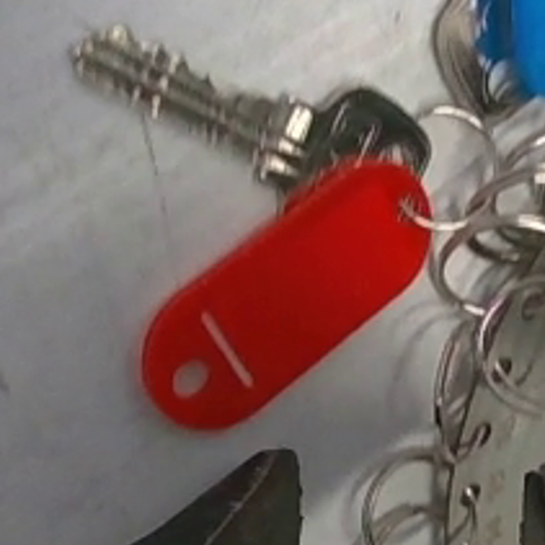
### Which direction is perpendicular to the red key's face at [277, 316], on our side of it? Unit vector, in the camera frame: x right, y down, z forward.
x=0.45, y=0.27, z=-0.85

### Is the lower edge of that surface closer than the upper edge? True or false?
false

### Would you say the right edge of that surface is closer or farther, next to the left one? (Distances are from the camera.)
farther

